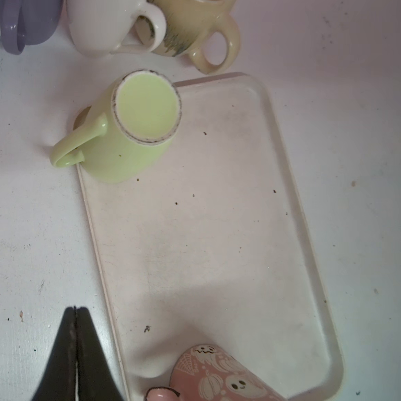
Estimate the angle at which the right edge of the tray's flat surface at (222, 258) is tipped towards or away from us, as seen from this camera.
Away from us by 39 degrees

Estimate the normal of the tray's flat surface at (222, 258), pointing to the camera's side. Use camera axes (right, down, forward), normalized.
x=0.57, y=-0.06, z=-0.82

